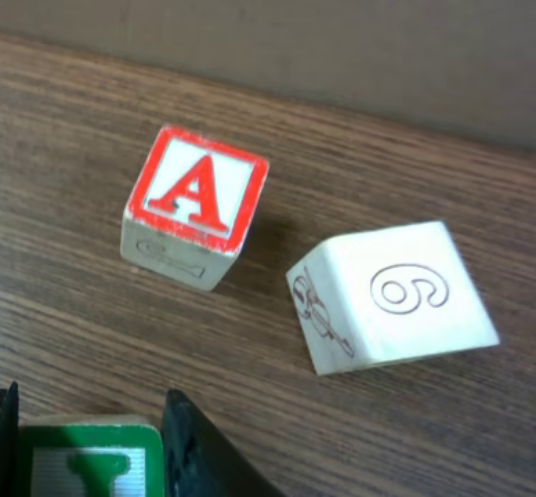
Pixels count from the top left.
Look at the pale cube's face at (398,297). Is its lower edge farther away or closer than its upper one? closer
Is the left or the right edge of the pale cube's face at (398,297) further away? the right edge
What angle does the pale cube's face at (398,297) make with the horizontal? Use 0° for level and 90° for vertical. 8°
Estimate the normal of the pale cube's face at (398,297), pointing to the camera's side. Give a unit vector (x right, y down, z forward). x=0.20, y=-0.32, z=-0.93
